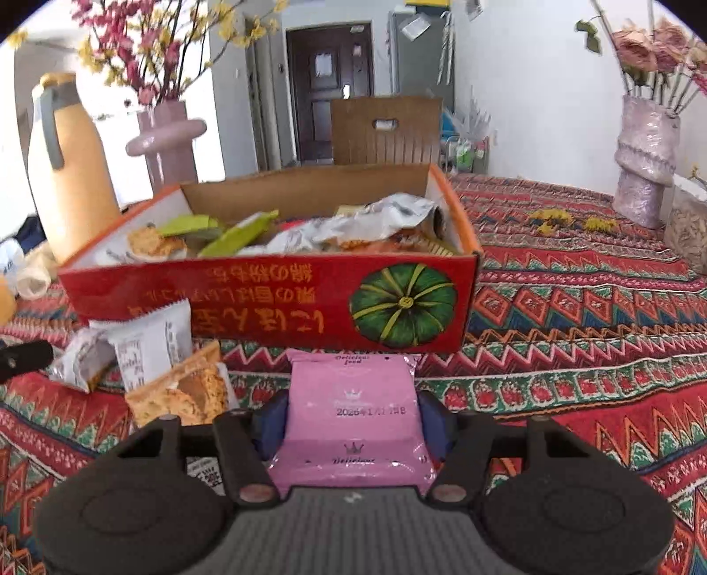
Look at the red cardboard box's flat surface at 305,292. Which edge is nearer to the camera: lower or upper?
upper
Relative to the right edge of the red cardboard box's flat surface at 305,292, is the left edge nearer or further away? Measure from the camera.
further away
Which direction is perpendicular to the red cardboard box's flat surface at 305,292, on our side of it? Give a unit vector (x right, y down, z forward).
[-0.10, 0.57, -0.82]
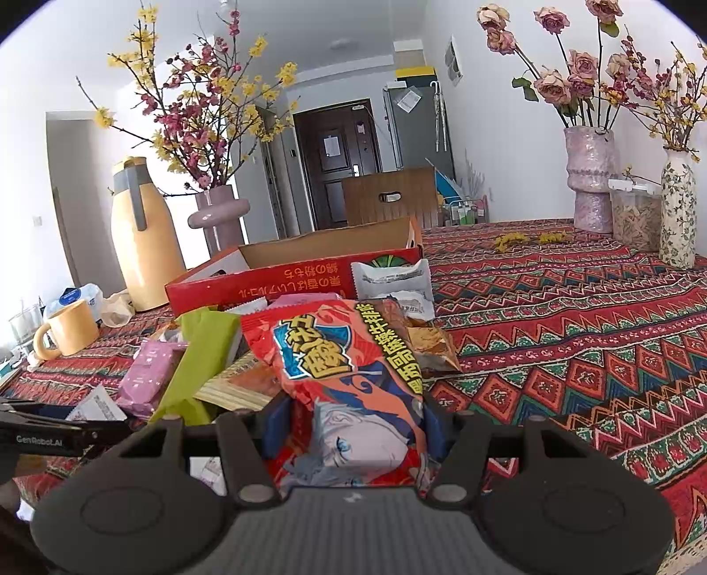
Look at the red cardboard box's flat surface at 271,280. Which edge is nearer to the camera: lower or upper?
upper
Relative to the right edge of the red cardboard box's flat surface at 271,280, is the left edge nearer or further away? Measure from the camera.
further away
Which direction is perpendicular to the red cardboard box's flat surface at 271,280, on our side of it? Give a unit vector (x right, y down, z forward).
[-0.14, 0.33, -0.93]
